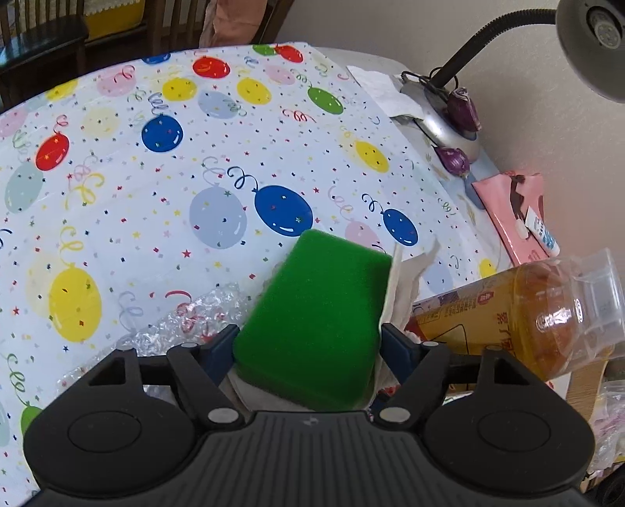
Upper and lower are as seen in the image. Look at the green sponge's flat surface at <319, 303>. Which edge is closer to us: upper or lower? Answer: lower
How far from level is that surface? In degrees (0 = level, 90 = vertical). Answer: 27 degrees
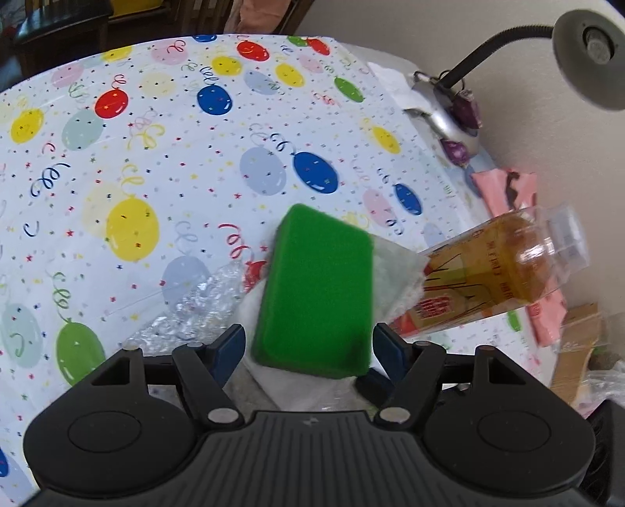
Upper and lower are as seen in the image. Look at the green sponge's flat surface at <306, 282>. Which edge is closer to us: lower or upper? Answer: lower
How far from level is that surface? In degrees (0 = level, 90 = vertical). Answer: 17 degrees
